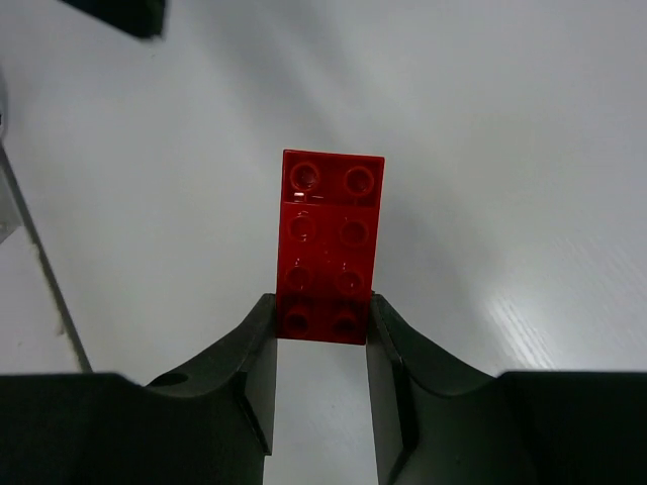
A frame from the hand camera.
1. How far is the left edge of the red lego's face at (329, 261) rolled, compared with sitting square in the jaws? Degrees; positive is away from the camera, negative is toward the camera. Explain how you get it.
Normal (right, down, forward): x=-0.05, y=0.14, z=-0.99
Line between the fingertips: x=1.00, y=-0.01, z=-0.01
Result: 3
